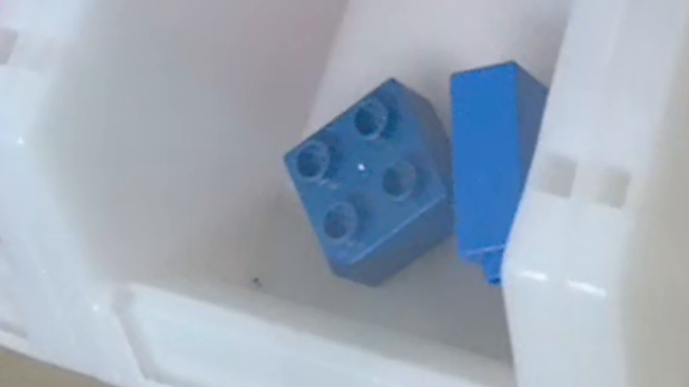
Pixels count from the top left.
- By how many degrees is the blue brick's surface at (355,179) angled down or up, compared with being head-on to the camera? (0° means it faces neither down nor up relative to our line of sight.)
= Up by 12°
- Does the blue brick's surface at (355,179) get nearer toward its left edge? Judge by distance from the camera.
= No
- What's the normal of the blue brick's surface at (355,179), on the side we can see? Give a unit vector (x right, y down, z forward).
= [-0.49, -0.18, -0.85]
